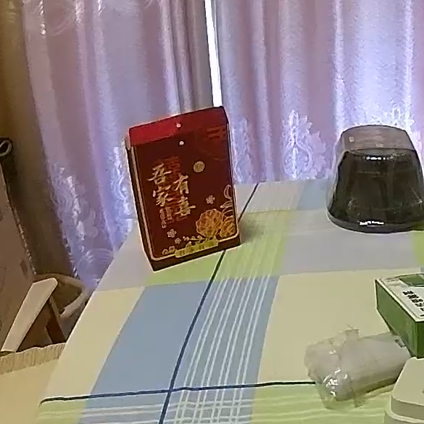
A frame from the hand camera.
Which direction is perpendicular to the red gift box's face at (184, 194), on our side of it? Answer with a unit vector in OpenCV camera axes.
x=0.26, y=0.31, z=-0.92
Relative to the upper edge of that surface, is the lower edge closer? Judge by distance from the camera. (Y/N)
N
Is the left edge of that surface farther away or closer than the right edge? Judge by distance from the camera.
closer
